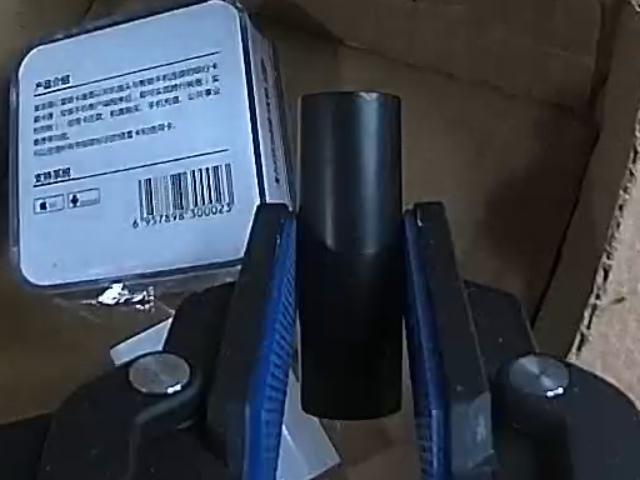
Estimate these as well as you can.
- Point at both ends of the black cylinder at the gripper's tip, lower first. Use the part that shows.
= [353, 419] and [346, 91]
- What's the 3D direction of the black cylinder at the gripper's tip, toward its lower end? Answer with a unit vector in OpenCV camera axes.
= [0.02, 0.99, 0.10]
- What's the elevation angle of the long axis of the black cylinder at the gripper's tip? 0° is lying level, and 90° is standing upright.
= 14°
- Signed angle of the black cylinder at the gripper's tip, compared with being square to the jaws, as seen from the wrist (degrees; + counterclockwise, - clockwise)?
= 2
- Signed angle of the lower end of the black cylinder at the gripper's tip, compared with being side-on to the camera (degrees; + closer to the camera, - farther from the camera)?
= -8
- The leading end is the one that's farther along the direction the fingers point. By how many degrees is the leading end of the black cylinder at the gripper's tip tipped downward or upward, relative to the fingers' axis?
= 65° up
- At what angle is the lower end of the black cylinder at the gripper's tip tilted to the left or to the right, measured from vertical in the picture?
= 1° right
